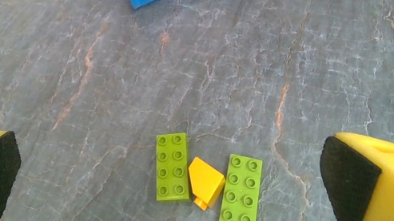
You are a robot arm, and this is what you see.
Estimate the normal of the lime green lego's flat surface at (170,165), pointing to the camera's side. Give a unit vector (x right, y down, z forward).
[-0.16, -0.36, -0.92]

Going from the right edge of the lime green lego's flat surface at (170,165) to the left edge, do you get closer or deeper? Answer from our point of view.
deeper

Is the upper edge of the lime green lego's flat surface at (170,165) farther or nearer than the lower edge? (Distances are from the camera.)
farther

